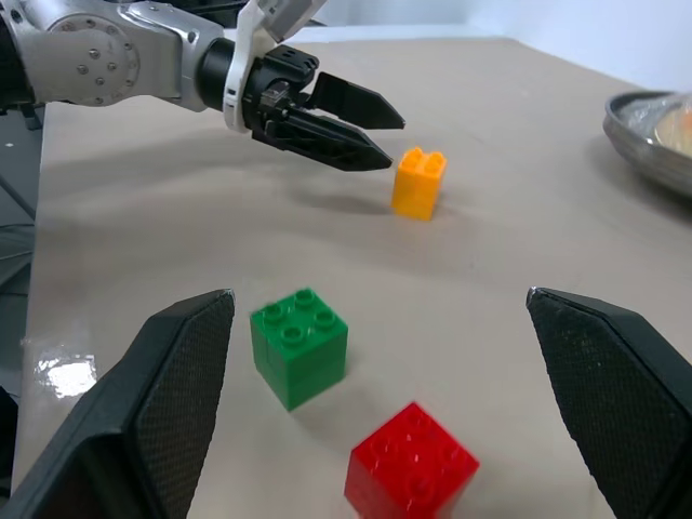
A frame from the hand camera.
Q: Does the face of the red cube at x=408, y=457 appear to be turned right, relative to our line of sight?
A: yep
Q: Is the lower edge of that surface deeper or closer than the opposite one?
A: closer
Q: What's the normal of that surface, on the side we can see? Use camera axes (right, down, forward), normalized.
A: [0.07, -0.75, -0.65]
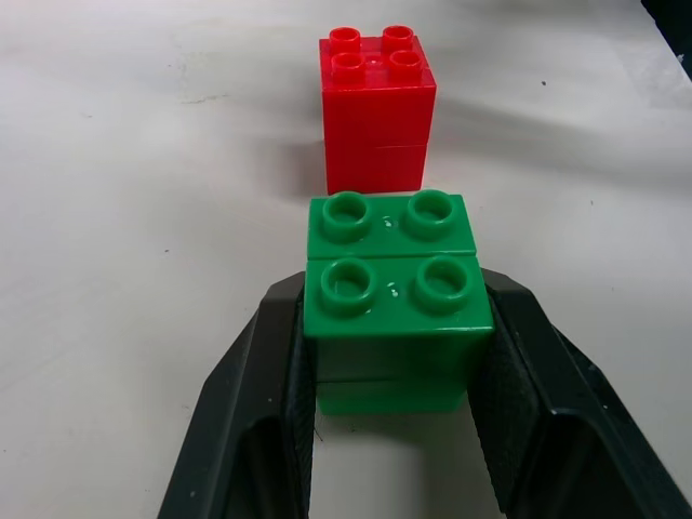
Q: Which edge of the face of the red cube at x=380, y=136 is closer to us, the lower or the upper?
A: upper
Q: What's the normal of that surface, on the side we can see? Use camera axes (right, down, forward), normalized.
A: [0.07, 0.75, -0.66]
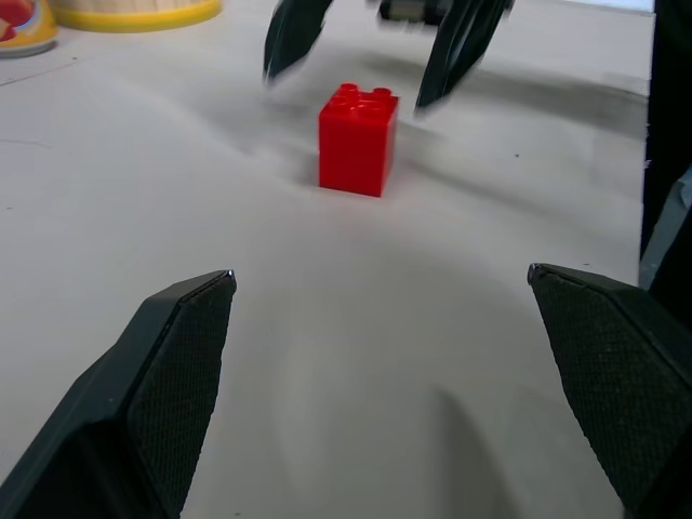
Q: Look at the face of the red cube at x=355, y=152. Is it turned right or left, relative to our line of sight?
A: left
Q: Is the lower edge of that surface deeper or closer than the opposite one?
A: deeper
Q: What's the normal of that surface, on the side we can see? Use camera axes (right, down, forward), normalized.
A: [-0.22, 0.60, -0.77]
